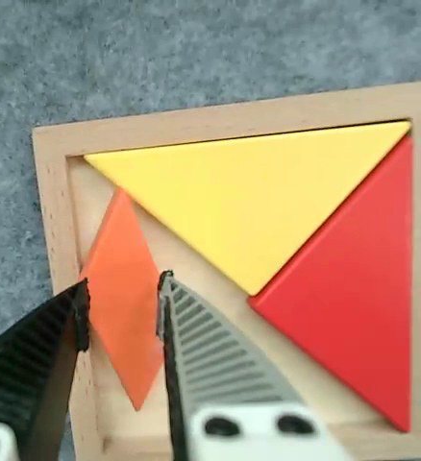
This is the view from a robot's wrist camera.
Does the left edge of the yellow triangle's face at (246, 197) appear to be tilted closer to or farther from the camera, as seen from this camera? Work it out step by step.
Normal (right, down, forward): [0.17, 0.16, -0.97]
Result: Closer.
